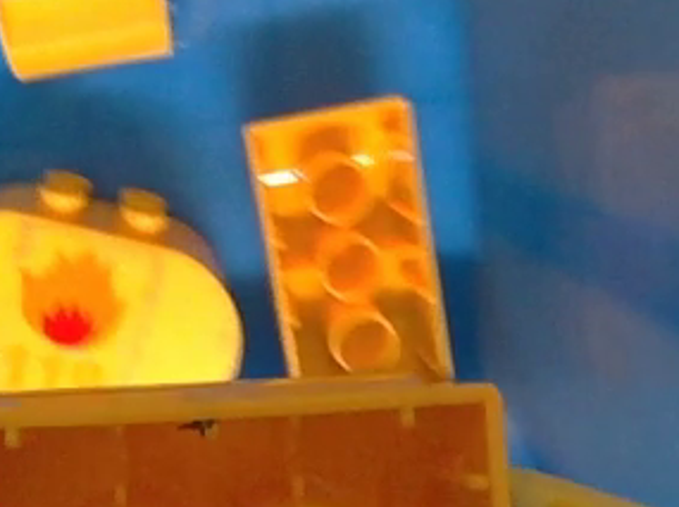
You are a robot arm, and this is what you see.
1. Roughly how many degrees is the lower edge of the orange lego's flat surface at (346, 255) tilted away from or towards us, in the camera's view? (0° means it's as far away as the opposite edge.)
away from us by 14°
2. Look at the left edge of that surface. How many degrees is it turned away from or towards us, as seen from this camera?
towards us by 6°
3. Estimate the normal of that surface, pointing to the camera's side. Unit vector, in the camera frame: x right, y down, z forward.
[0.09, 0.24, -0.97]
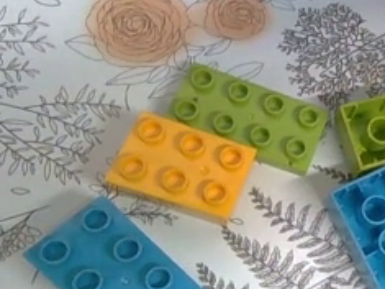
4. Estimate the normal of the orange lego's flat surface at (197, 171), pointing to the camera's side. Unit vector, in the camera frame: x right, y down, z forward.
[-0.03, -0.30, -0.95]
